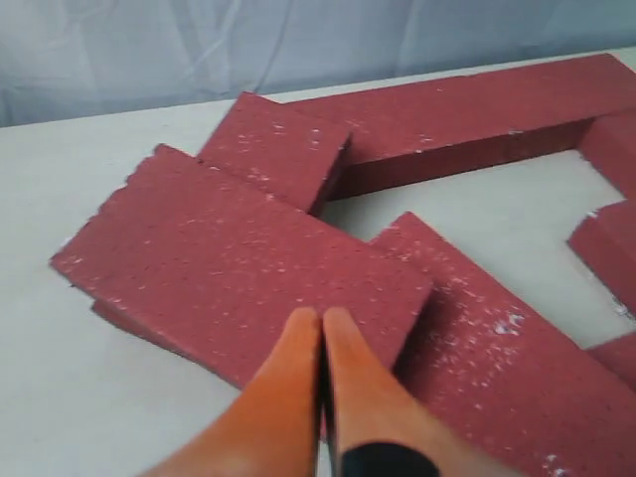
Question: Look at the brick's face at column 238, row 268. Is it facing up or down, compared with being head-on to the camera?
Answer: up

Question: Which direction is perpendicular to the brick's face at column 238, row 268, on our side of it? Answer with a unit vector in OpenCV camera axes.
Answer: [0.00, -0.44, -0.90]

